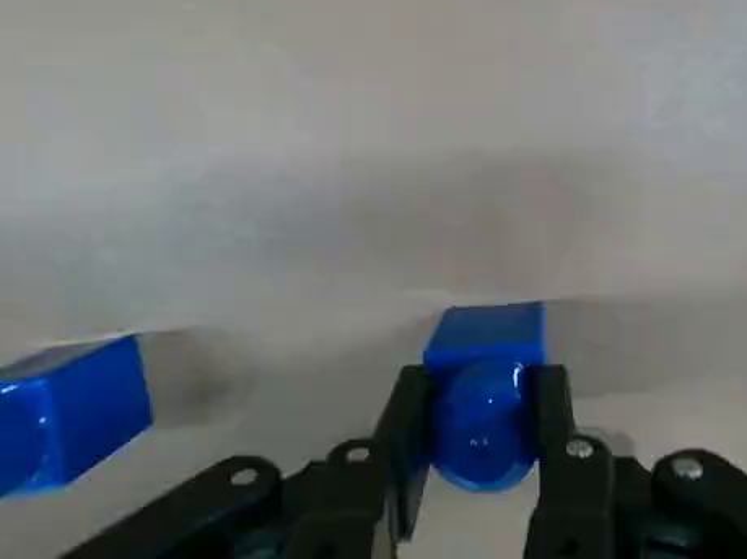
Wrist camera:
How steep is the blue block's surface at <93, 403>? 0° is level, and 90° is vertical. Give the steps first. Normal (right, down, forward): [0.95, -0.24, -0.21]
Up: [-0.29, 0.20, -0.94]
Result: 83 degrees.
